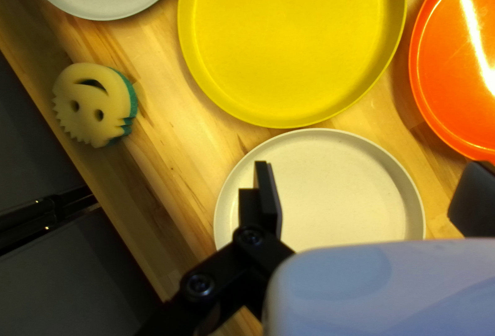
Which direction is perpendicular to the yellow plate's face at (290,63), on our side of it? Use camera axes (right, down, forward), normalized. (-0.12, 0.14, -0.98)
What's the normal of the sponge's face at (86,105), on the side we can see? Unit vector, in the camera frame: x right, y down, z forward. (-0.12, 0.14, -0.98)
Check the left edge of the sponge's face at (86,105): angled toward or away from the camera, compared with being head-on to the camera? Away
